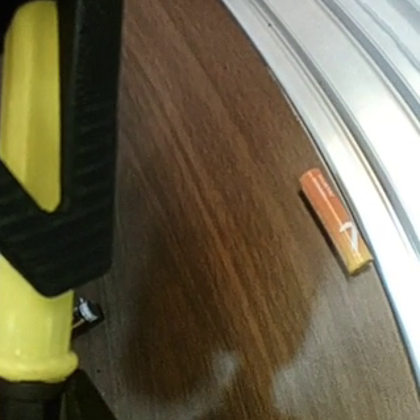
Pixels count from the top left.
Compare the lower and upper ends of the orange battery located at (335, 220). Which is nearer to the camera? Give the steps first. Ends: lower (361, 269); upper (307, 172)
Axis, upper to lower (right, down, forward): [0.37, 0.80, -0.48]
Result: lower
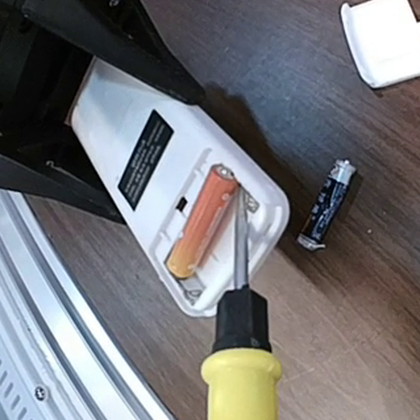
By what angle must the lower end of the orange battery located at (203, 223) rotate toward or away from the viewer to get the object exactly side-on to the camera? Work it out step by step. Ends: lower (176, 277); upper (230, 169)
Axis, upper to lower (right, down, forward): [-0.40, 0.81, 0.43]
Result: turn it 28 degrees toward the viewer
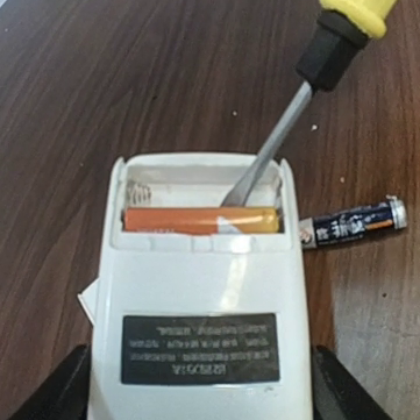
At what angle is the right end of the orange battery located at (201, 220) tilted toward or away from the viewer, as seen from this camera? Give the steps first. Ends: right (278, 220); left (124, 220)
Axis, left to right (right, down, forward): [1.00, 0.00, 0.03]
Result: 1 degree away
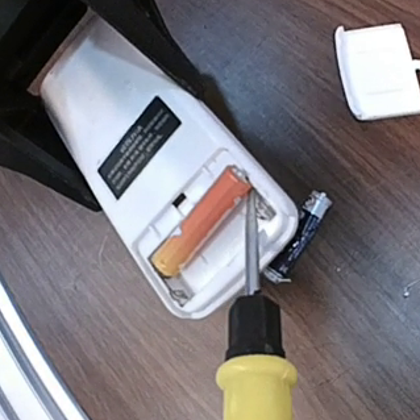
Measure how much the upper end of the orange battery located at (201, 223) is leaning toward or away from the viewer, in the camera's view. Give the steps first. Ends: upper (242, 175); lower (159, 272)
Axis, lower to upper (right, down, forward): [0.63, -0.73, -0.28]
Result: 19 degrees toward
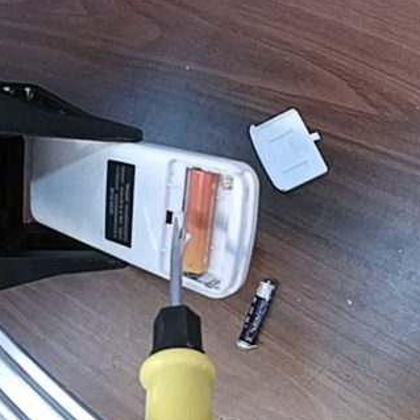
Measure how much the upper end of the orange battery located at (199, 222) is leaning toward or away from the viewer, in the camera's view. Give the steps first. Ends: upper (204, 169); lower (194, 274)
Axis, lower to upper (right, down, forward): [0.10, -0.96, -0.26]
Result: 17 degrees toward
